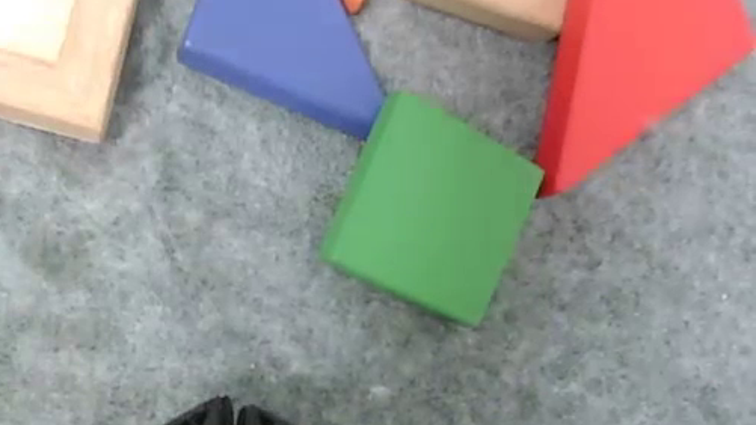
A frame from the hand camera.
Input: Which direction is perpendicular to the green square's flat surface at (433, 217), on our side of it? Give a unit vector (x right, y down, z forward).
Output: [0.33, -0.12, -0.94]
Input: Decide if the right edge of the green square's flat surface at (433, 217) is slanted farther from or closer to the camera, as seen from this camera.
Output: Farther from the camera
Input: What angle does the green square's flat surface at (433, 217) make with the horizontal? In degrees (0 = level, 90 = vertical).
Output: 4 degrees
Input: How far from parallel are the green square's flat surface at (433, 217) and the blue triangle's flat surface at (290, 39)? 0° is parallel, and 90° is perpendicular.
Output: 3 degrees
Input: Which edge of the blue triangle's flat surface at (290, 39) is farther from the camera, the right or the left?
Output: The right edge
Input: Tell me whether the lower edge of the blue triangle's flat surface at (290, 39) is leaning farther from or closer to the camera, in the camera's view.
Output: Closer to the camera
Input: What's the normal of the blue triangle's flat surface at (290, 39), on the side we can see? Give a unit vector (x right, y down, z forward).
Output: [0.34, -0.16, -0.92]
